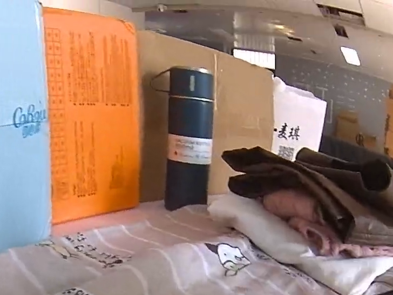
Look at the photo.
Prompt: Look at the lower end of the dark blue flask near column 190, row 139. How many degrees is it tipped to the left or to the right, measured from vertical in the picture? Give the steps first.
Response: Ends: lower column 184, row 212; upper column 192, row 67
Result: to the left by 3 degrees

